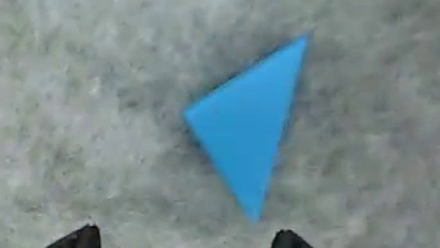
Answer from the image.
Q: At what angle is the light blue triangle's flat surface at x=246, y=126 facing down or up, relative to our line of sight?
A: Down by 10°
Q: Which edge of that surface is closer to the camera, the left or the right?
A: The left edge
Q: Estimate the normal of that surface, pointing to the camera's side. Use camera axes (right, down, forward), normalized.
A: (0.15, 0.17, -0.97)
